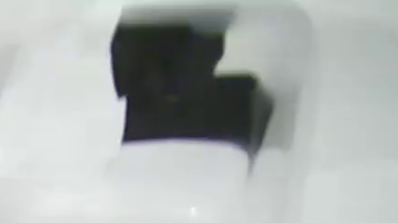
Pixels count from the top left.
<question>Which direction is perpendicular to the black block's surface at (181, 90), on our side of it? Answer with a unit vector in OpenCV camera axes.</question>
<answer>x=0.02, y=0.59, z=-0.80</answer>
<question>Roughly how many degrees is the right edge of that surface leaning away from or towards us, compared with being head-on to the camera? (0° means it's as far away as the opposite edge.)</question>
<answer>0 degrees.</answer>
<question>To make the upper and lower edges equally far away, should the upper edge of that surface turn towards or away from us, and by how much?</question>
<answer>Turn it away from us by 35 degrees.</answer>
